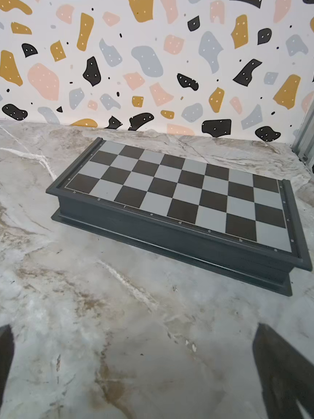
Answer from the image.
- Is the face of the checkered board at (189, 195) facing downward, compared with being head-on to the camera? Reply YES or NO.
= NO
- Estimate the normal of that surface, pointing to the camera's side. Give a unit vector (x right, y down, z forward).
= [0.11, -0.75, -0.65]
